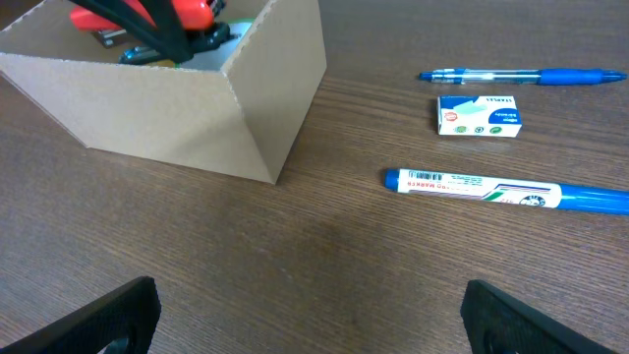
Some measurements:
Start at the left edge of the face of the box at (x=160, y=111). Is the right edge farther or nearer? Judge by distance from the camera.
nearer
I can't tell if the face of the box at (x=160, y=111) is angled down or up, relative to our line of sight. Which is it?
down
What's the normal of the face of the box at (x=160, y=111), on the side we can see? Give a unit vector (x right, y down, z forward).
x=-0.29, y=0.83, z=-0.47
